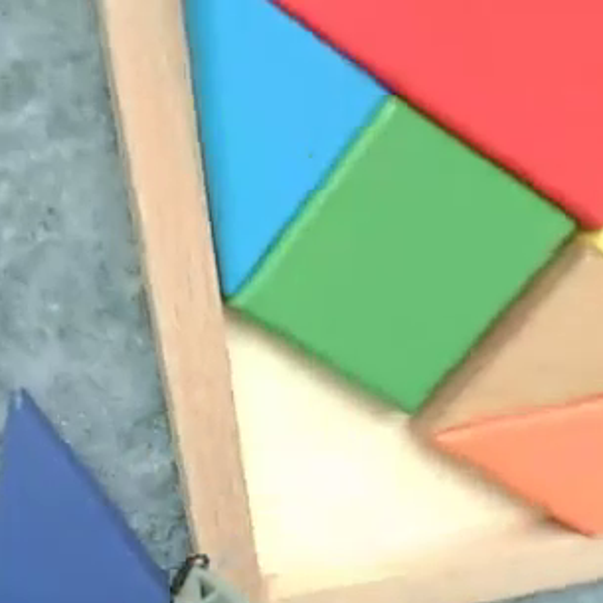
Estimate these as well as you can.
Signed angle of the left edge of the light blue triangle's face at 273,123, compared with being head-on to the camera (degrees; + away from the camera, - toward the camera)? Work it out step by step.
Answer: Normal (right, down, forward): x=0.26, y=0.20, z=-0.94
Result: -13
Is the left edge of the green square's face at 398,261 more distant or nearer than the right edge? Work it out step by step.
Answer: Normal (right, down, forward): x=0.28, y=0.21, z=-0.94
Result: nearer
